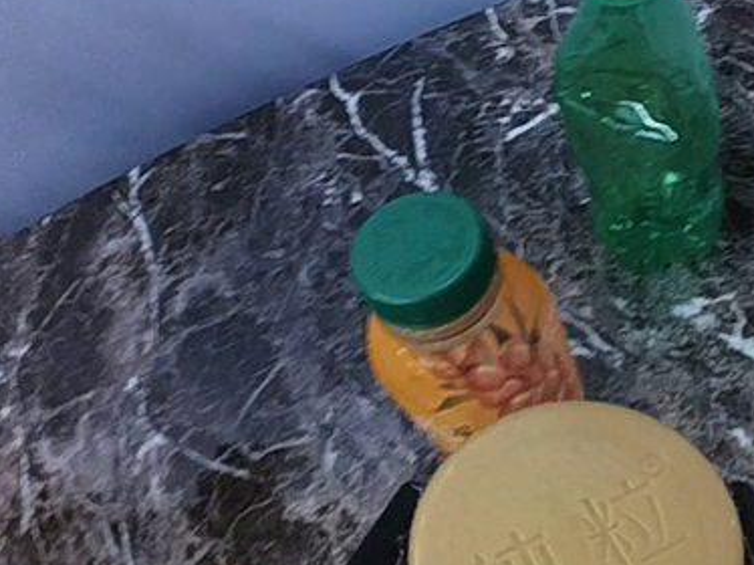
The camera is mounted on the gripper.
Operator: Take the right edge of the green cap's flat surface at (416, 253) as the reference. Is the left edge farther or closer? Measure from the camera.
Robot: Farther.
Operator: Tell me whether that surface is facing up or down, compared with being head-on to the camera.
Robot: Up.
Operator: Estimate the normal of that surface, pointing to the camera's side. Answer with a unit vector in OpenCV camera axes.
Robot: x=-0.37, y=-0.54, z=-0.75
